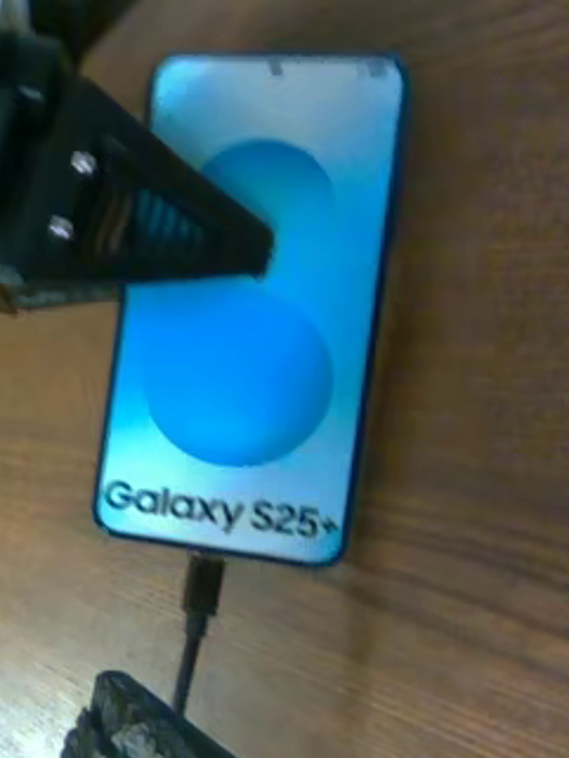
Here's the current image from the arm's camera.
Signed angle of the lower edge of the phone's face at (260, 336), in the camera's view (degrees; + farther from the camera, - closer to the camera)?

-9

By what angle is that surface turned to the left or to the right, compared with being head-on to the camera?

4 degrees to the right

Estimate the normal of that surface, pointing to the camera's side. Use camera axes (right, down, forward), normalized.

[0.10, -0.11, -0.99]

